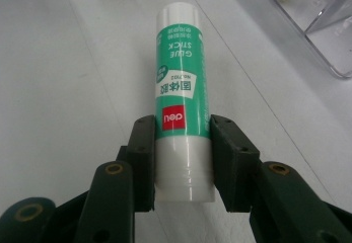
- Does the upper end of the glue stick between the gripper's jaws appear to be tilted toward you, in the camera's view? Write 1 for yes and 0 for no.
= 0
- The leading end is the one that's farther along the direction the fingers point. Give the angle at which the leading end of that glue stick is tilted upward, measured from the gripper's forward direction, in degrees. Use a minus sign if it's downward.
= 54
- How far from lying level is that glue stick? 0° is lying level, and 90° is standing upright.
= 1 deg
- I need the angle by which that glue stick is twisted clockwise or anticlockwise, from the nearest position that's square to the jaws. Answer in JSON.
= {"direction": "anticlockwise", "degrees": 1}
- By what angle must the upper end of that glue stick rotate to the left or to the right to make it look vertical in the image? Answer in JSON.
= {"turn": "right", "degrees": 3}
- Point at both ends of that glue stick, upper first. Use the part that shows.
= 177,2 and 186,201
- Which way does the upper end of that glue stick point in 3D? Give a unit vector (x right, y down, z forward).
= x=-0.03, y=-0.95, z=0.31
